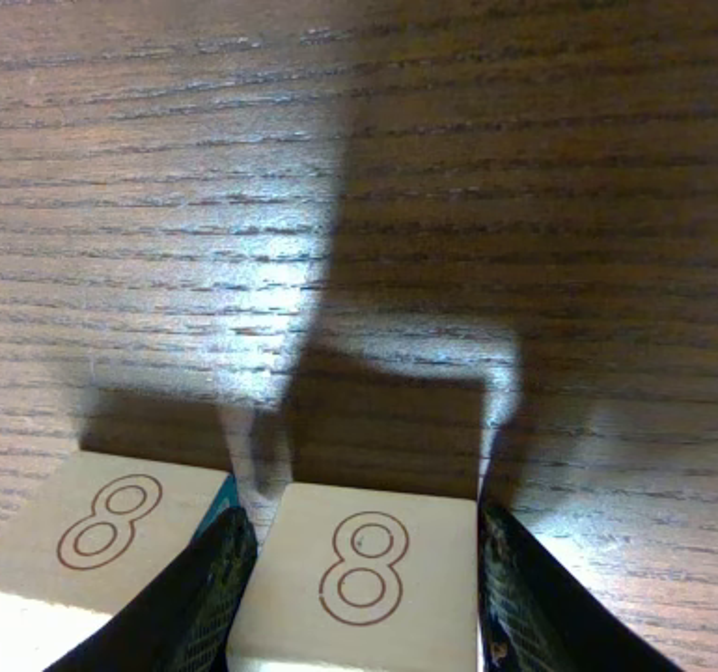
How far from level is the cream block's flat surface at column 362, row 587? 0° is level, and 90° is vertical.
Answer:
87°
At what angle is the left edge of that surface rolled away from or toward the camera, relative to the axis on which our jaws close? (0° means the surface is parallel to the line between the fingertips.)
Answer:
2° away from the camera
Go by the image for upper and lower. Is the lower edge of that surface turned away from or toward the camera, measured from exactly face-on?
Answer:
toward the camera
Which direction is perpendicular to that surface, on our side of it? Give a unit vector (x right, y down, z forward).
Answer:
(-0.03, -0.85, -0.53)
